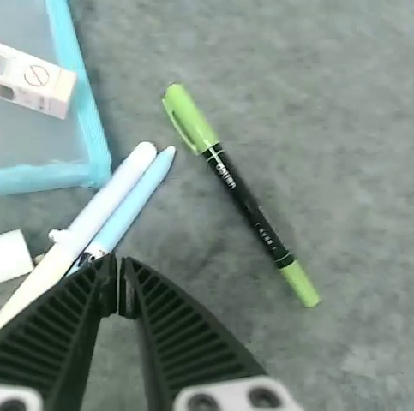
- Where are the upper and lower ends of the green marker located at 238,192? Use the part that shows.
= 167,88 and 315,305
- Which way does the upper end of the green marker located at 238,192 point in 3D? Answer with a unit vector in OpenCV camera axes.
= (-0.55, -0.83, -0.01)
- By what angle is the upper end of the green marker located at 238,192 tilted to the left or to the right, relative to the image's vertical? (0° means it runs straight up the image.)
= 34° to the left.
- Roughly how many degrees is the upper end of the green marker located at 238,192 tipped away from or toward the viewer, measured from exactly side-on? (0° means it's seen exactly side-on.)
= 2° toward the viewer.
